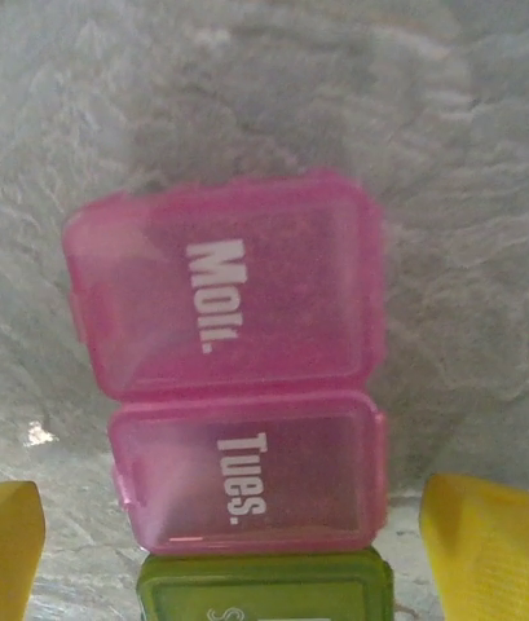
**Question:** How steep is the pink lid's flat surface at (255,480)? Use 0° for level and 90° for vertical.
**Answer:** 1°

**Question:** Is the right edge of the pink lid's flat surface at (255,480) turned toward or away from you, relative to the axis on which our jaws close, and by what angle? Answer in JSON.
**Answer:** {"direction": "toward", "degrees": 4}

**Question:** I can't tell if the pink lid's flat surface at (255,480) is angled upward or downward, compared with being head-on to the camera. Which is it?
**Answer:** down

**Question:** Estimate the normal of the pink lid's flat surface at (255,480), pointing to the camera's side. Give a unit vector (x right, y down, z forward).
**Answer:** [-0.01, 0.34, -0.94]

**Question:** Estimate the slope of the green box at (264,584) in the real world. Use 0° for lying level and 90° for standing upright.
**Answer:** 0°

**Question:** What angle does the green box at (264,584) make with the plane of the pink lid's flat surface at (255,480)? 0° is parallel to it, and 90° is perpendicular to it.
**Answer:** 0°

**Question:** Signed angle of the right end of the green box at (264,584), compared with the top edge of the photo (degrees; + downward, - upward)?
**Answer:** 0

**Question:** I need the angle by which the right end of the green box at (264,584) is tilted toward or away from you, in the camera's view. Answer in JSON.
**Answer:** {"direction": "toward", "degrees": 3}

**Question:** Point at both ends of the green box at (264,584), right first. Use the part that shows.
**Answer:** (393,583) and (137,584)

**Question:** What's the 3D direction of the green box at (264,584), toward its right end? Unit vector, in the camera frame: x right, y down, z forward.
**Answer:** [1.00, -0.06, -0.03]

